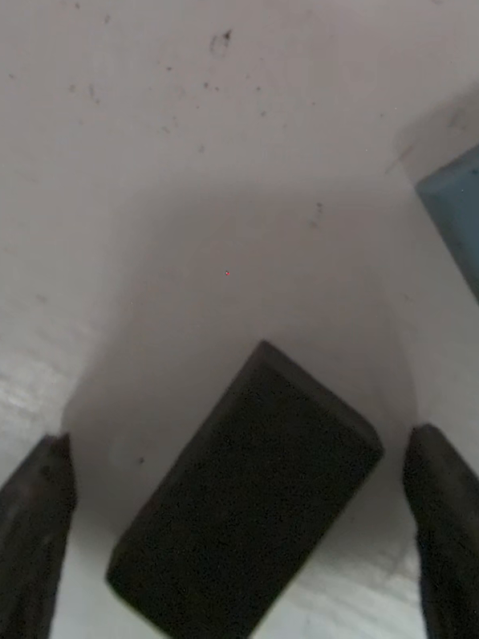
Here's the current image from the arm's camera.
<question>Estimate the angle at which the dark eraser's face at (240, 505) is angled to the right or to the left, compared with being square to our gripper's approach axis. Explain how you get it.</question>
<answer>Normal (right, down, forward): [0.01, 0.28, -0.96]
Fingers: [-0.01, -0.69, 0.73]
Result: 0°.</answer>
